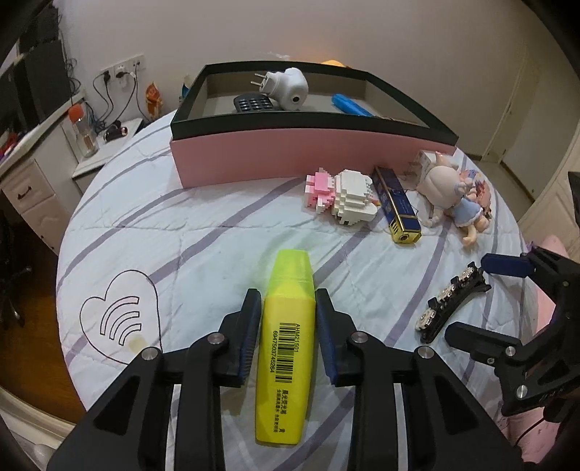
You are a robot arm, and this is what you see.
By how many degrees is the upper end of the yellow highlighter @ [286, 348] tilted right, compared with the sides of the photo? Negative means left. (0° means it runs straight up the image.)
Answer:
4
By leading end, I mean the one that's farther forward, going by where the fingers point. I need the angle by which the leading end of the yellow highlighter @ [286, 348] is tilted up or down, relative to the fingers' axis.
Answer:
44 deg up
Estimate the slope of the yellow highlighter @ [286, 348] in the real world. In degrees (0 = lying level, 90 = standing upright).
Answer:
5 deg
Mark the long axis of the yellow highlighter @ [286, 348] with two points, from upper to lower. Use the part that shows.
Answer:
[292, 249] and [279, 443]
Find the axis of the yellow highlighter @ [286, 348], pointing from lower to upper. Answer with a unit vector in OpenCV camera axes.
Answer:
x=0.05, y=-0.85, z=0.52
